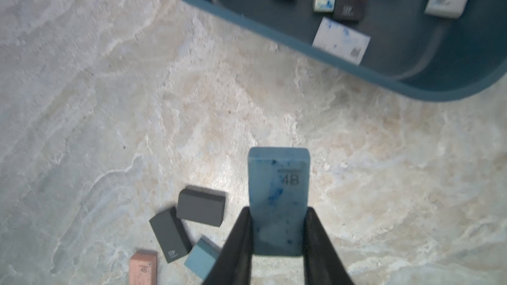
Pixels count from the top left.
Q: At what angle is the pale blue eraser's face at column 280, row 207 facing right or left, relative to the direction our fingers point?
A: 2° right
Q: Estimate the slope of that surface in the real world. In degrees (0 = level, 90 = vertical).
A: 12°
